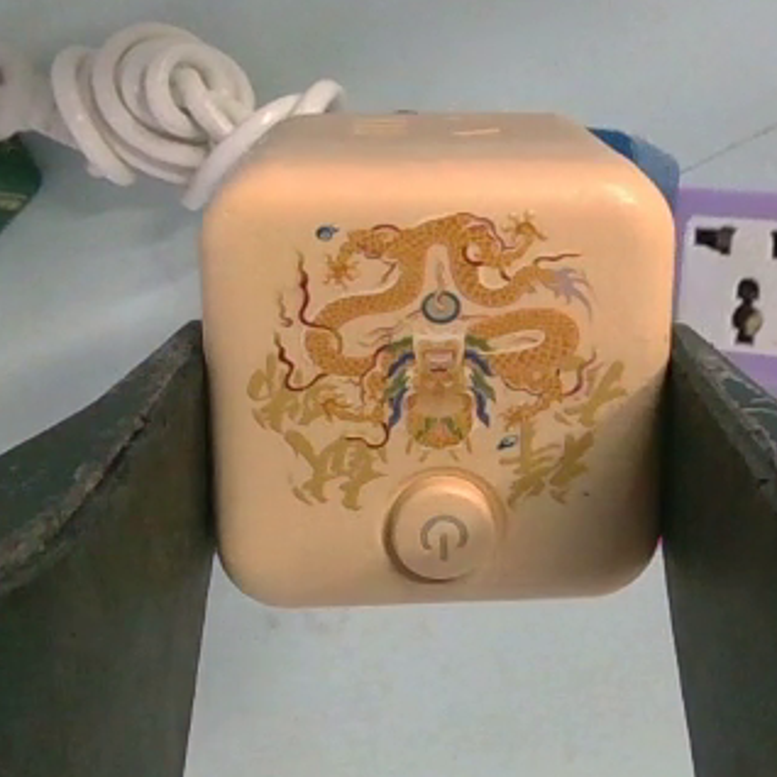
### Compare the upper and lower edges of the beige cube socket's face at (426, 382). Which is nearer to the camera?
Upper.

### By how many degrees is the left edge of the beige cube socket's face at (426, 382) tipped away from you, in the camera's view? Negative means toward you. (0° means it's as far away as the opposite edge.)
-2

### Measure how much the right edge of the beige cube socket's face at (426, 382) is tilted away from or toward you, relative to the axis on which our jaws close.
3 degrees away.

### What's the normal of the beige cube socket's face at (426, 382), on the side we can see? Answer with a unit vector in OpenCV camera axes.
(-0.01, 0.35, -0.94)

